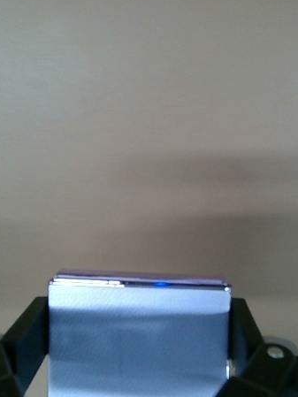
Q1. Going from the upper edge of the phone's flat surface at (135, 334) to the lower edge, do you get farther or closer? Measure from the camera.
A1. Farther.

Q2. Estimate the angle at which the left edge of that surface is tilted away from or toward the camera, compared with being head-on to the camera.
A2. Away from the camera by 6 degrees.

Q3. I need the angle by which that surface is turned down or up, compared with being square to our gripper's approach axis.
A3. Up by 4 degrees.

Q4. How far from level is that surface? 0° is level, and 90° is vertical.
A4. 9 degrees.

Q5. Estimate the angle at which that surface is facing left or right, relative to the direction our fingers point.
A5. Left by 2 degrees.

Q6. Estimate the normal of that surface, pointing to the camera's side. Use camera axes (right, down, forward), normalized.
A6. (-0.07, 0.09, -0.99)

